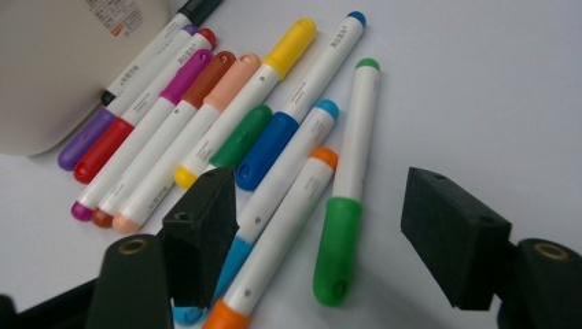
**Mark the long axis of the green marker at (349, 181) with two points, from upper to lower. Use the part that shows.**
(370, 58) and (327, 305)

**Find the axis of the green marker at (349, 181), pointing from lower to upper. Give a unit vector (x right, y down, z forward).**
x=0.24, y=-0.86, z=0.44

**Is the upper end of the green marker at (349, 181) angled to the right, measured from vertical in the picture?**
yes

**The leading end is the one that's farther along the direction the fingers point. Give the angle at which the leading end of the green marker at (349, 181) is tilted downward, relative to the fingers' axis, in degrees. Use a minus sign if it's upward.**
-46

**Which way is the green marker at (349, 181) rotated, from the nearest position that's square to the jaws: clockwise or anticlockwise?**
clockwise

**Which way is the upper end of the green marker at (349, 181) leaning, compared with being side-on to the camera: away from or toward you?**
away from me

